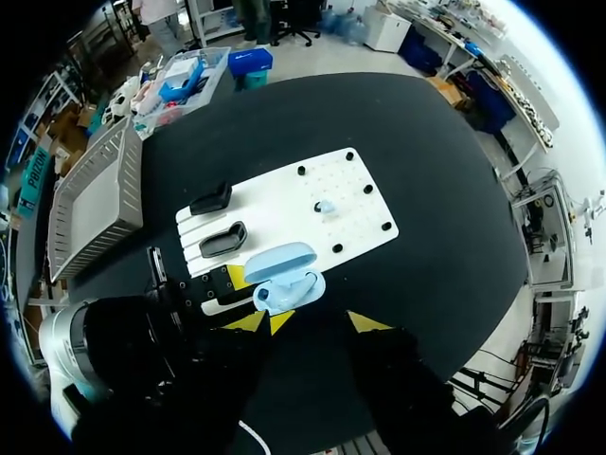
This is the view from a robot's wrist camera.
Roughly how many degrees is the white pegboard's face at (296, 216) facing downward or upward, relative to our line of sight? upward by 17 degrees
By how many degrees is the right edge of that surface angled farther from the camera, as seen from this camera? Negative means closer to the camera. 1
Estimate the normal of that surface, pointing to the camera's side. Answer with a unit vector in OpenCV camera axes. [0.05, -0.24, -0.97]
